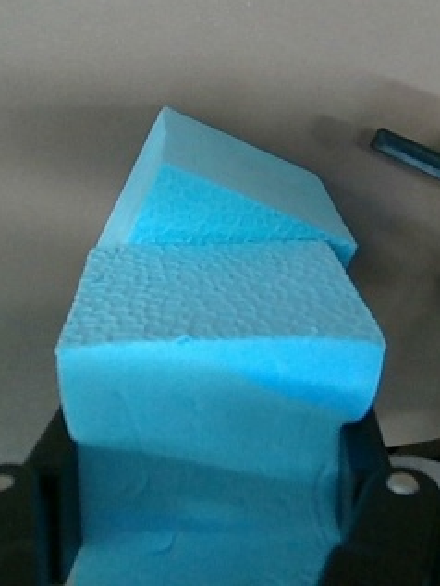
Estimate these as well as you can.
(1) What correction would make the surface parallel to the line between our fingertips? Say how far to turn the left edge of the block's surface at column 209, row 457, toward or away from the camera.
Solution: turn it away from the camera by 6 degrees
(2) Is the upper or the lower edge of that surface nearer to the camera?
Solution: upper
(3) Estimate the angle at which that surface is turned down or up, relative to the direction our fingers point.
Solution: down by 5 degrees
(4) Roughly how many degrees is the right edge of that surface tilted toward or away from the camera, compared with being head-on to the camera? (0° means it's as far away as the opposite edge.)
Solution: away by 3 degrees
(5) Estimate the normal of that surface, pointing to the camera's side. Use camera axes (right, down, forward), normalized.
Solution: x=0.05, y=0.36, z=-0.93
